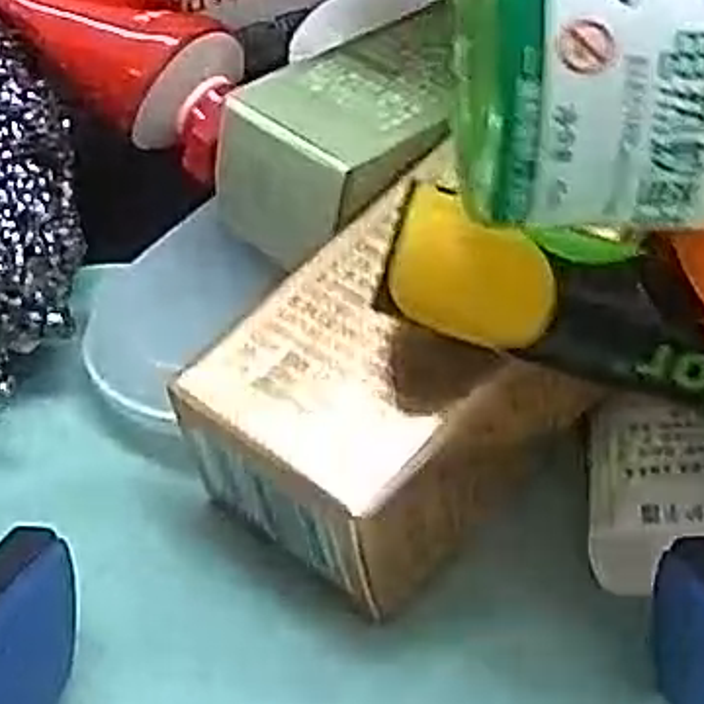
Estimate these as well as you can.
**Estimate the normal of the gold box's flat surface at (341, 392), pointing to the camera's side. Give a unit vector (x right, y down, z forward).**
[-0.12, -0.60, -0.79]

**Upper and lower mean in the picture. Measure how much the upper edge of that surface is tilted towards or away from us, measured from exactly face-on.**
away by 35 degrees

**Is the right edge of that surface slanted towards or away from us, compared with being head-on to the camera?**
towards

